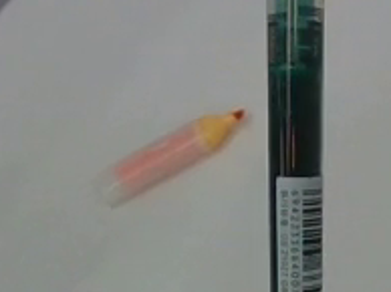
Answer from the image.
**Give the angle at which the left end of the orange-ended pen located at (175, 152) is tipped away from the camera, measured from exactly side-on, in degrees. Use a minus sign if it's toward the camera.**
16

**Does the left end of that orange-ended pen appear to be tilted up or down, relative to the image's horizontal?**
Down

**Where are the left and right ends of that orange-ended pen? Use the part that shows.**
(103, 192) and (245, 113)

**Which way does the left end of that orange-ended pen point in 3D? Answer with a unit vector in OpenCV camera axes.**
x=-0.84, y=0.47, z=0.25

